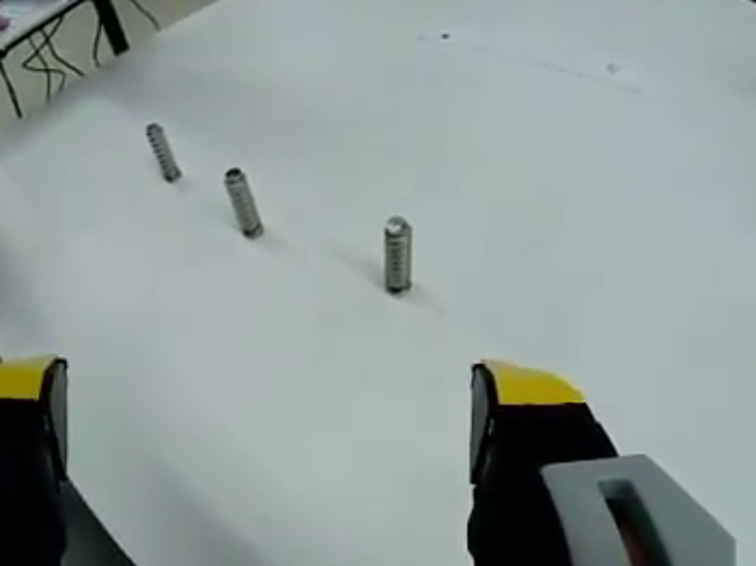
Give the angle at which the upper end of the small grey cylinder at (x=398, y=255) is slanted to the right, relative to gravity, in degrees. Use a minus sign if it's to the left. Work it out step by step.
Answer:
Ends: upper (x=396, y=218); lower (x=398, y=293)
Axis, lower to upper (right, down, forward): x=-0.05, y=-0.60, z=-0.80
Up: x=-0.05, y=-0.59, z=-0.81
Result: 0
